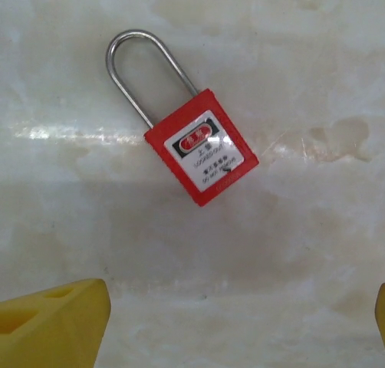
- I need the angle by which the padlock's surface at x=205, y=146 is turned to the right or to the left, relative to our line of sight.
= 7° to the right
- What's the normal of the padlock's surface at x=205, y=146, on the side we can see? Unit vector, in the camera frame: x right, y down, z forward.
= [0.07, 0.20, -0.98]
